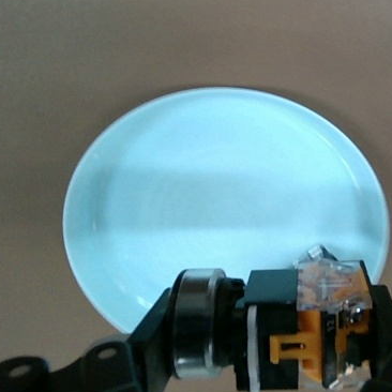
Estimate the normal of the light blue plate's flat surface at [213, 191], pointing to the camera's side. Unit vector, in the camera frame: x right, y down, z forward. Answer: (-0.15, 0.46, -0.88)
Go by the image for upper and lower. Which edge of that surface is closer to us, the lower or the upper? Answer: Upper
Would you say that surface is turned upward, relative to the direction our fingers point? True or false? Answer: False
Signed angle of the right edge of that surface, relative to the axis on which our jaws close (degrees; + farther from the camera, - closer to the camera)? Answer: 5
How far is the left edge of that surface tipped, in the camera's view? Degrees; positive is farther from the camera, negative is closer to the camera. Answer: 7
